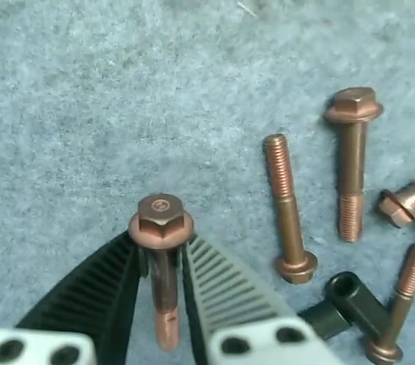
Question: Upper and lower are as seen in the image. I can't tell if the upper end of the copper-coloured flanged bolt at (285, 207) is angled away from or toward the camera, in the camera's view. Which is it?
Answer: toward

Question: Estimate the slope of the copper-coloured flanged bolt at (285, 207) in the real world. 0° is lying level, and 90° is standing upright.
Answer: 3 degrees

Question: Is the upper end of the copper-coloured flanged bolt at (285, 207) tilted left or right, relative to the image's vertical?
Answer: left

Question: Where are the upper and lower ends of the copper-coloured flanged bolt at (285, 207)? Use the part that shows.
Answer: (273, 134) and (298, 283)

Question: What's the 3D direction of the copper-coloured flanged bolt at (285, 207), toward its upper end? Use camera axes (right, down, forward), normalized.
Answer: [-0.22, -0.91, -0.36]

